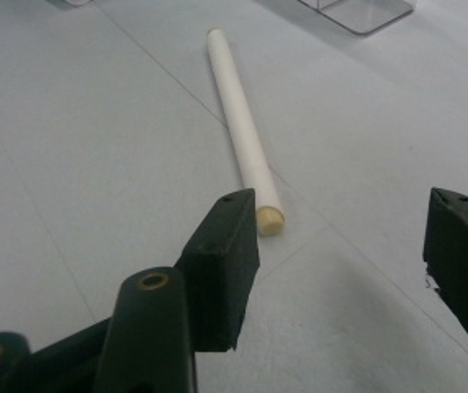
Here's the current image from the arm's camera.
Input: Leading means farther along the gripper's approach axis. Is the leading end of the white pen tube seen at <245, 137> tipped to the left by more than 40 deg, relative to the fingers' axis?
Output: no
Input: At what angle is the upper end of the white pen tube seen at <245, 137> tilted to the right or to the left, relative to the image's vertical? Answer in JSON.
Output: {"direction": "left", "degrees": 18}
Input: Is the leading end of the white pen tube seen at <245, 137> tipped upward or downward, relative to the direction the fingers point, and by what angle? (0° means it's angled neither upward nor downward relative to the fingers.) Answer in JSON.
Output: {"direction": "up", "degrees": 35}
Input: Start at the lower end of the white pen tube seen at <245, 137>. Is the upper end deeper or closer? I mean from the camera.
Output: deeper
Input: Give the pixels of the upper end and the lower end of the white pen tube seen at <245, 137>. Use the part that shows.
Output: <211, 30> and <276, 233>
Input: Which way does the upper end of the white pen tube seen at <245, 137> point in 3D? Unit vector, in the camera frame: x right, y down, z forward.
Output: (-0.19, -0.76, 0.62)
